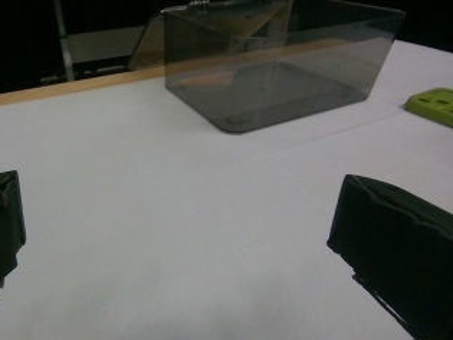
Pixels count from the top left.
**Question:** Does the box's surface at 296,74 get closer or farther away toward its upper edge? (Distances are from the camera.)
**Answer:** closer

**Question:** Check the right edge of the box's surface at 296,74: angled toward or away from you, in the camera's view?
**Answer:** away from me

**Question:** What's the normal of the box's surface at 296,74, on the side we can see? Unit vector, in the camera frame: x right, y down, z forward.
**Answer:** x=0.57, y=0.54, z=-0.62

